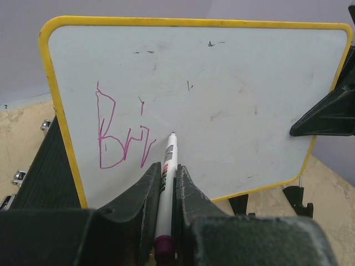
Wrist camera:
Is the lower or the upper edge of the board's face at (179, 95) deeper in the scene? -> lower
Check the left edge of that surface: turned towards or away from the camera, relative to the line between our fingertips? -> towards
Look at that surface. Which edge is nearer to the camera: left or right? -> left
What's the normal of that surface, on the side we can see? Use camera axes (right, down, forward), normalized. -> (0.31, 0.43, -0.84)
